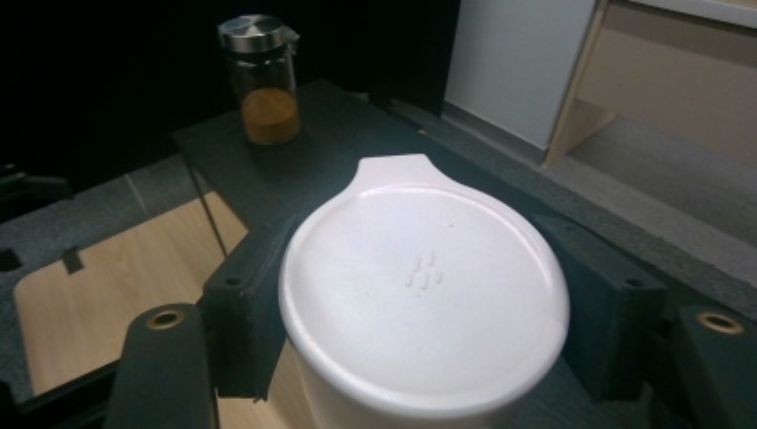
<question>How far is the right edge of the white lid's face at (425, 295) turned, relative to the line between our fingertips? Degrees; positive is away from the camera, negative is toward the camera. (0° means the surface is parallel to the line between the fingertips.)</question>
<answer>0</answer>
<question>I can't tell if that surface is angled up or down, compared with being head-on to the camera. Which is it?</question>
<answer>Up</answer>
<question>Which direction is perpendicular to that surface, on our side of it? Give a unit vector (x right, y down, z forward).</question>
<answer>[0.00, -0.70, -0.72]</answer>
